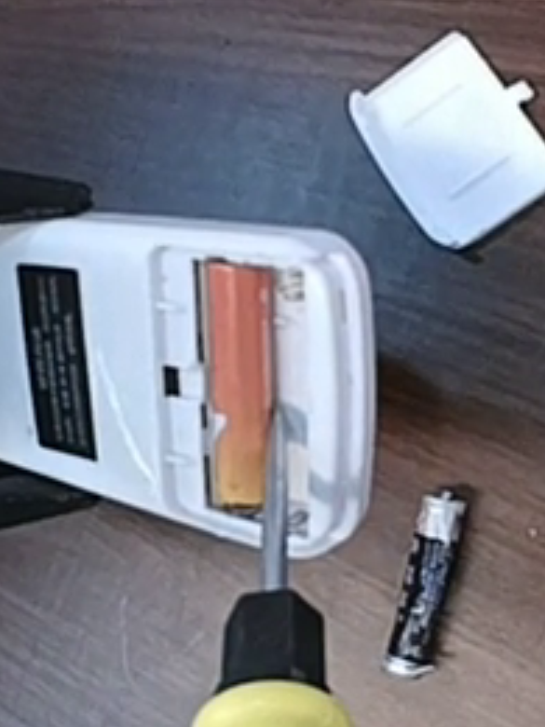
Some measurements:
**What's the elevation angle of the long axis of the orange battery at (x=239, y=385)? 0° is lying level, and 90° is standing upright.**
24°.

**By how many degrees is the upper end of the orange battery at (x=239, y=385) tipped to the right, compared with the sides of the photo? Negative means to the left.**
-1

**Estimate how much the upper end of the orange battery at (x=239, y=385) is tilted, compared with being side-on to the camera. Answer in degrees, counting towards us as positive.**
19

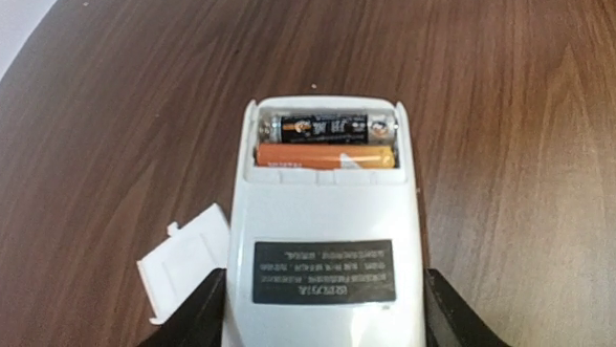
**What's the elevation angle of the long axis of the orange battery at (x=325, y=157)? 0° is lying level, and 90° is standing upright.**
18°.

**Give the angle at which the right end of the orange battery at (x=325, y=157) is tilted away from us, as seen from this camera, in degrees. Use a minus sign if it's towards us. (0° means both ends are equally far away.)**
-1

